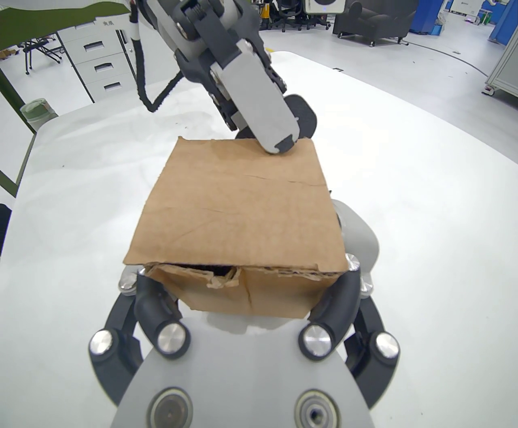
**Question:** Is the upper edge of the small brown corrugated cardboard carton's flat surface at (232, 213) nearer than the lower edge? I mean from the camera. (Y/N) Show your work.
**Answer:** Normal (right, down, forward): (0.01, -0.52, -0.85)
Result: N

